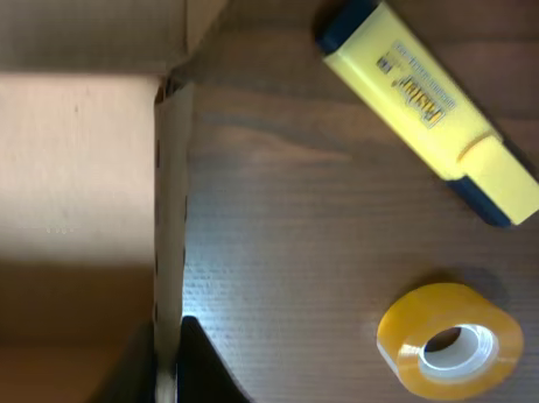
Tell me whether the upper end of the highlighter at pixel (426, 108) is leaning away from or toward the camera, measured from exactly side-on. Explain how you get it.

Ends: upper (339, 10); lower (525, 220)
Axis, lower to upper (right, down, forward): [-0.67, -0.64, -0.38]
Result: Toward

